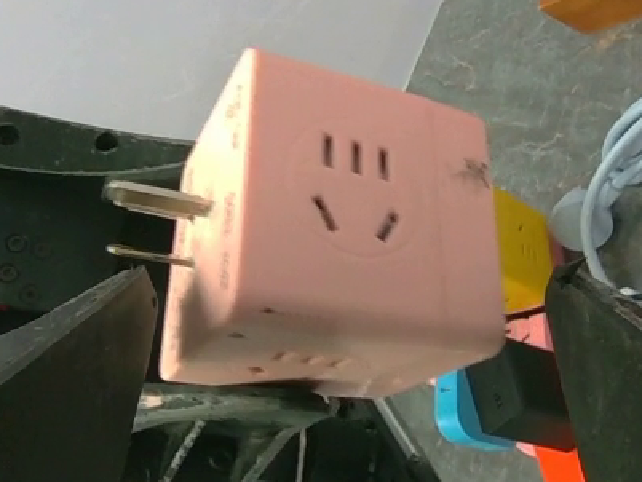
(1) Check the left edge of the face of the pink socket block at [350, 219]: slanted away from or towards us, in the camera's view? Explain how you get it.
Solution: Normal (right, down, forward): (0.35, -0.32, -0.88)
Result: towards us
